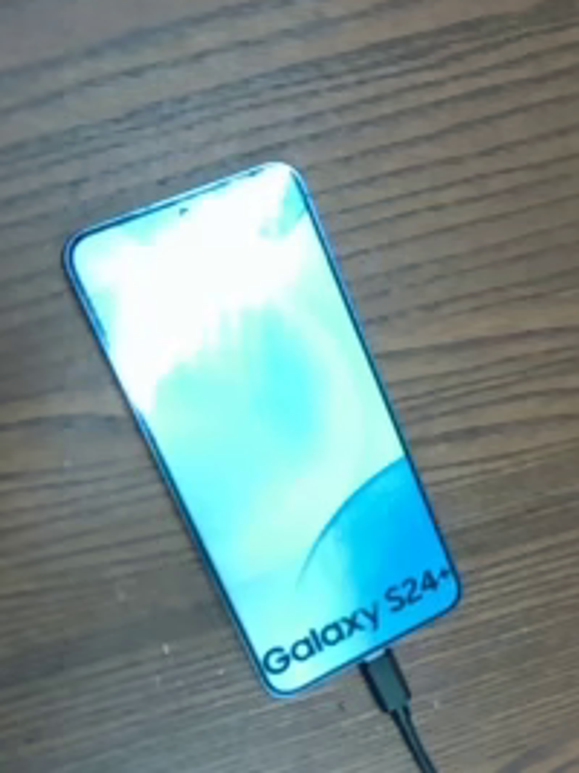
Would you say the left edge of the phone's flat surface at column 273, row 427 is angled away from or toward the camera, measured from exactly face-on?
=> toward
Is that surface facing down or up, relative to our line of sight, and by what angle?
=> 4° down
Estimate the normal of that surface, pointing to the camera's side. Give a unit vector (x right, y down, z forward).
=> x=0.20, y=0.02, z=-0.98
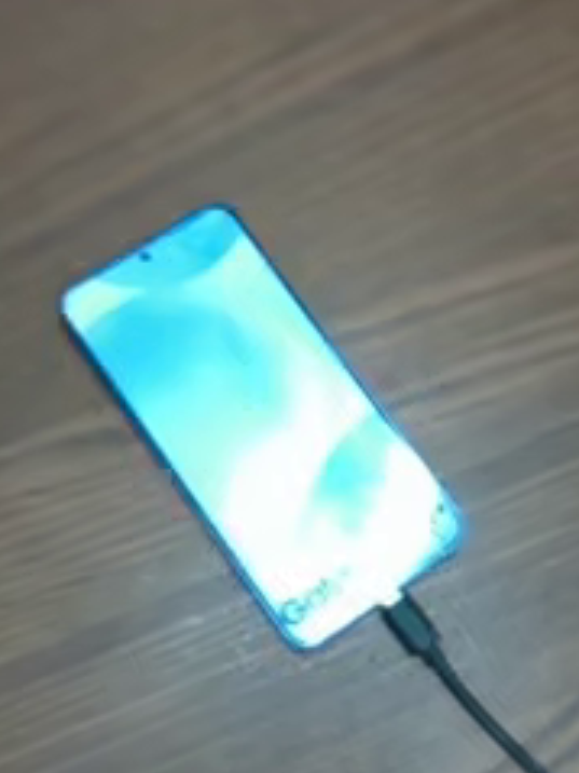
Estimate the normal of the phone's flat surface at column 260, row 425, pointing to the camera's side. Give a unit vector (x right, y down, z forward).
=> x=-0.03, y=-0.33, z=-0.94
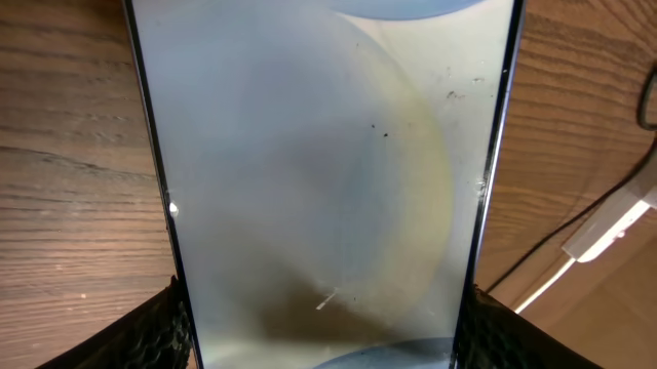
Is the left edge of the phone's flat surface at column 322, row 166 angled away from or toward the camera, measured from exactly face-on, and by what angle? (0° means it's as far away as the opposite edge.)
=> 3° away
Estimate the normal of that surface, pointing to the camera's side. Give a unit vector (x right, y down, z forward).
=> x=-0.03, y=0.38, z=-0.93
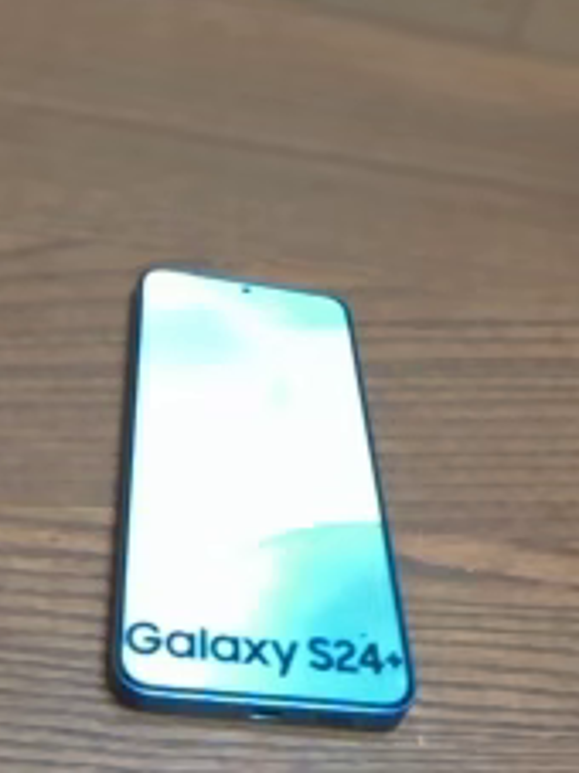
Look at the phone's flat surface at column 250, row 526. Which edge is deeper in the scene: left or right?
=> right
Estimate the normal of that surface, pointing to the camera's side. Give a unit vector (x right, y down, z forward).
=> x=0.25, y=-0.71, z=-0.66
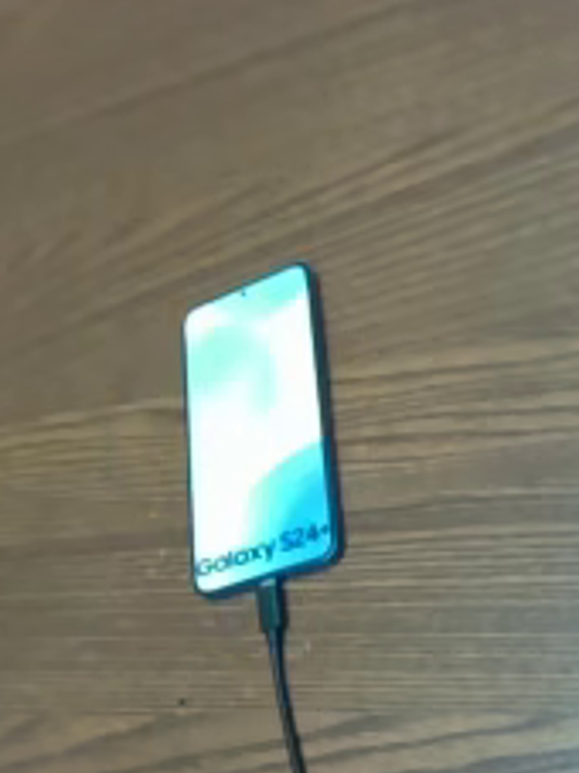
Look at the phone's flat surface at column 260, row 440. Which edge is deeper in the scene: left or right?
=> left
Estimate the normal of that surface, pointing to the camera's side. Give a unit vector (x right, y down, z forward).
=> x=-0.52, y=-0.42, z=-0.74
